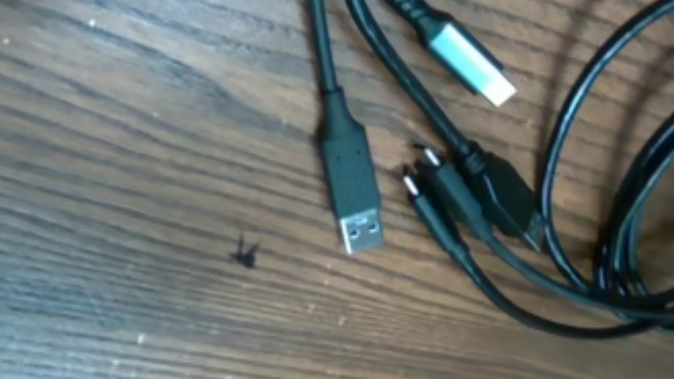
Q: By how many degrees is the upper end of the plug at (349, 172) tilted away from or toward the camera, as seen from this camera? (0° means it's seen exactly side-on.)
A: toward the camera by 21 degrees
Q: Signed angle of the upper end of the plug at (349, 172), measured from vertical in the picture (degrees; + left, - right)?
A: 12
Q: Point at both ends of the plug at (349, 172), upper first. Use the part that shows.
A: (332, 91) and (365, 251)
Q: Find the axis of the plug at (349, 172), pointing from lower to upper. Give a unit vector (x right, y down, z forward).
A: [-0.20, -0.91, -0.37]
